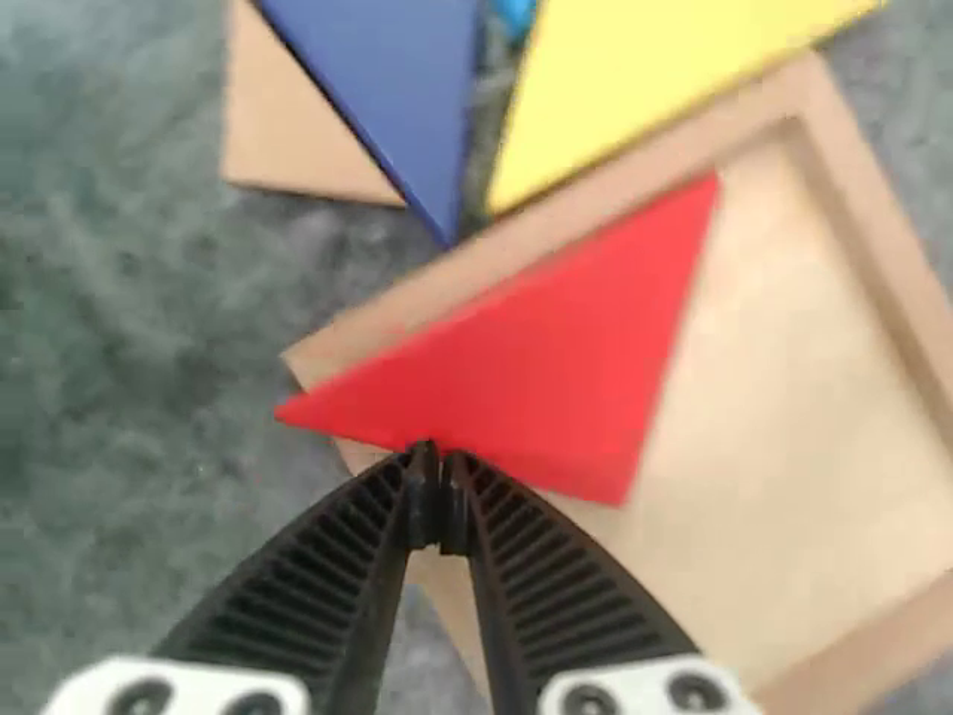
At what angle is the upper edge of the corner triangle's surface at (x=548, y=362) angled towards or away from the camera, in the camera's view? towards the camera by 4°
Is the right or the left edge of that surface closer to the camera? the left edge
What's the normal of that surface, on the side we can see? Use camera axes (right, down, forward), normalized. [0.15, 0.07, -0.99]
